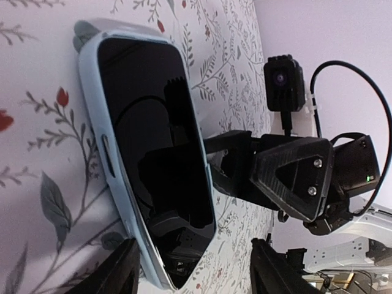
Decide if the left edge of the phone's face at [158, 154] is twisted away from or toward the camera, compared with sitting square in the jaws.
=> Toward.
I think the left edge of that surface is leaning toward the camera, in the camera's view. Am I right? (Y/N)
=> Y
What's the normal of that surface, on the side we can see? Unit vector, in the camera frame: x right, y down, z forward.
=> x=0.87, y=-0.04, z=-0.49
